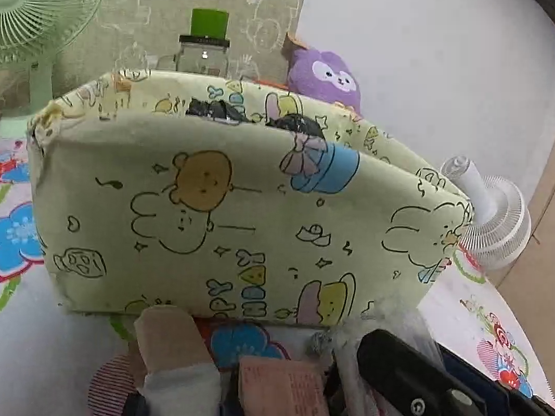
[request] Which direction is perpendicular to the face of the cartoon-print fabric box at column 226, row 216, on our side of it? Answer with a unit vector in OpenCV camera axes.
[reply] x=0.23, y=0.54, z=-0.81
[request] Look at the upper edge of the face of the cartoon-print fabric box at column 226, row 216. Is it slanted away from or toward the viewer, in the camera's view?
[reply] Toward the viewer
